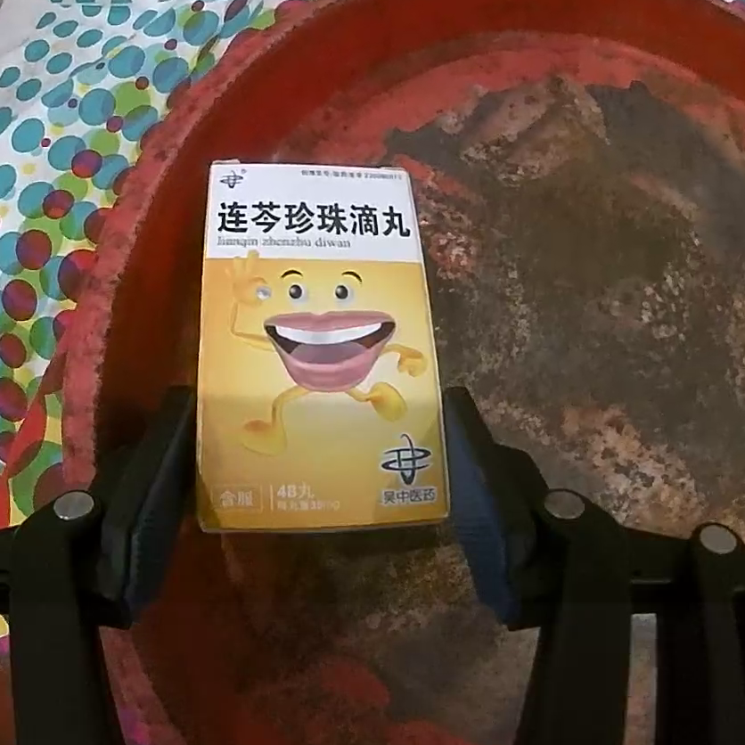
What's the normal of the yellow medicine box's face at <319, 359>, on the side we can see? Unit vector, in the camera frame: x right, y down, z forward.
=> x=0.14, y=-0.24, z=-0.96
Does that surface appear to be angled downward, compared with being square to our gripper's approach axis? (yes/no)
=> No
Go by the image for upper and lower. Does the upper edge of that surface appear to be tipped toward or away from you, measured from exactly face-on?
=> Away
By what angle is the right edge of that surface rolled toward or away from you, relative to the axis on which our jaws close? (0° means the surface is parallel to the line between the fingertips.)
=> Away by 2°
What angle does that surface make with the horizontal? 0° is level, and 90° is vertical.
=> 4°
